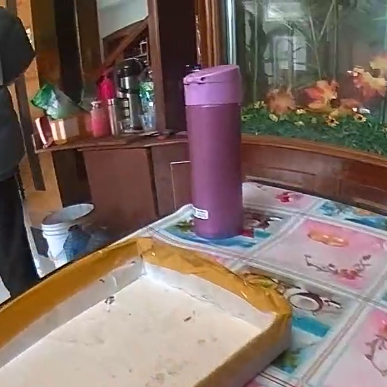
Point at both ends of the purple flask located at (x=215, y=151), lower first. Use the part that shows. (x=217, y=238) and (x=214, y=65)
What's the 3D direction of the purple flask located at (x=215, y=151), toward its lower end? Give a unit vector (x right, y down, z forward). [0.05, 0.96, 0.27]
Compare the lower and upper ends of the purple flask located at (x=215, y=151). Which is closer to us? the upper end
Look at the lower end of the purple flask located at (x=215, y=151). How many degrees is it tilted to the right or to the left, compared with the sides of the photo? to the right by 1 degree
